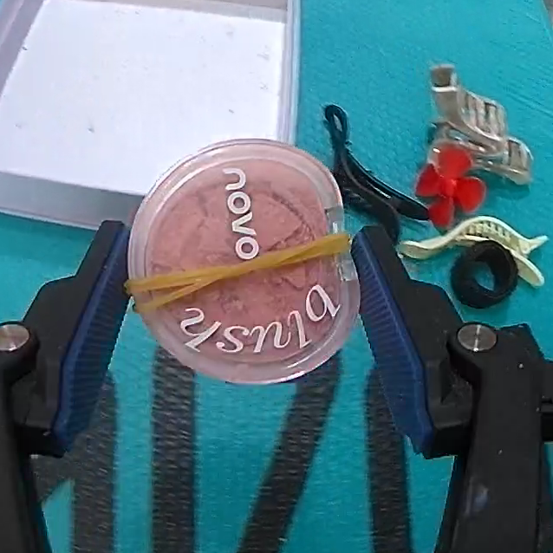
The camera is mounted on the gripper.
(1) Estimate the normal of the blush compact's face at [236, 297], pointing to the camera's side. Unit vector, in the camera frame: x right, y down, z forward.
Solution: x=0.25, y=-0.12, z=-0.96
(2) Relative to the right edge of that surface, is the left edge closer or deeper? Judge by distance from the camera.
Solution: Closer.
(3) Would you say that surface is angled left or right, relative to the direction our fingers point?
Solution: Right.
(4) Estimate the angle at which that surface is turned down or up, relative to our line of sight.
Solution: Up by 4 deg.
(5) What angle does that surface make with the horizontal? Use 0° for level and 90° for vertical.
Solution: 13 deg.
